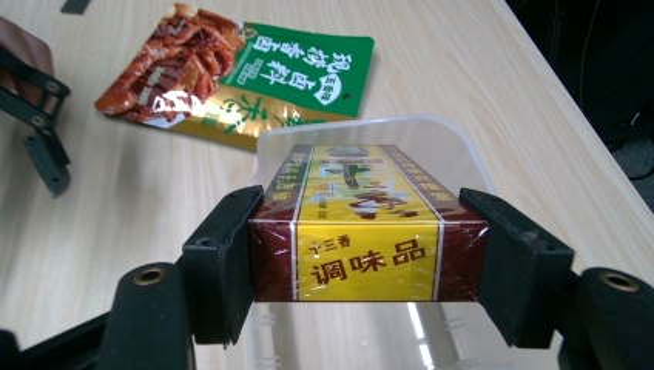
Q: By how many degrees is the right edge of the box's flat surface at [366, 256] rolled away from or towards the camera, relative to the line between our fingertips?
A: 1° away
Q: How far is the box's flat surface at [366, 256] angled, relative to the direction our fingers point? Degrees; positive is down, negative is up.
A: -1
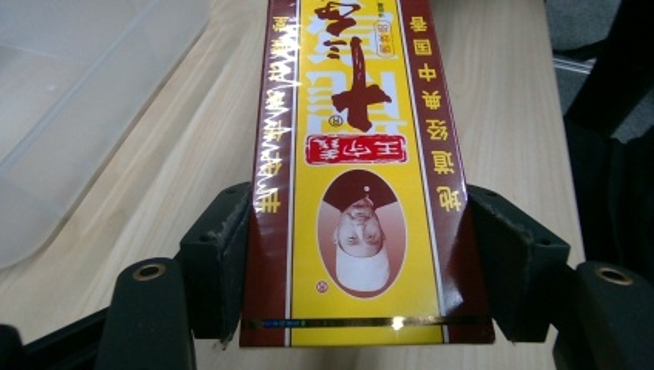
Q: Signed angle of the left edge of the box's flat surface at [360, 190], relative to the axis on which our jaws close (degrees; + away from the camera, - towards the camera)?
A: -1
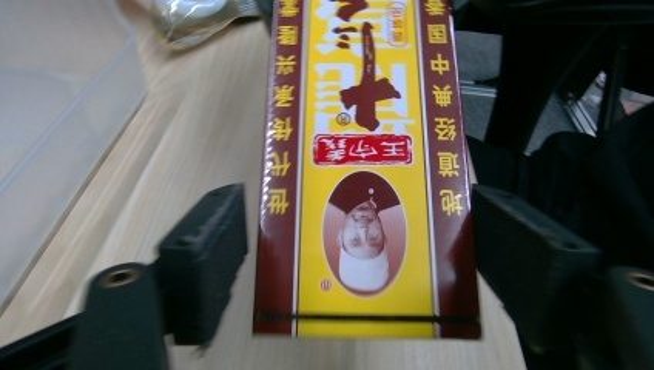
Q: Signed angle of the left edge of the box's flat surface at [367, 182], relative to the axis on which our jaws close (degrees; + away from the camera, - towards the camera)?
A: 1
